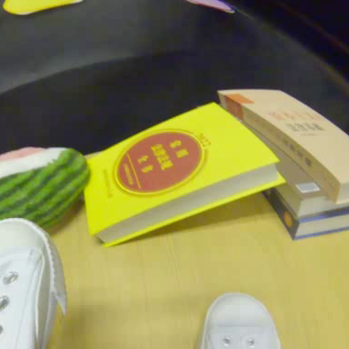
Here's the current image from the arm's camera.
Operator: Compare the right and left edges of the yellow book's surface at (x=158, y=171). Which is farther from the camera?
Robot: left
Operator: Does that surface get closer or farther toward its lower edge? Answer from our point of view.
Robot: closer
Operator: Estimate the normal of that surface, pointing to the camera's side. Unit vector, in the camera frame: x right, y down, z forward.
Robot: (-0.40, -0.61, -0.68)
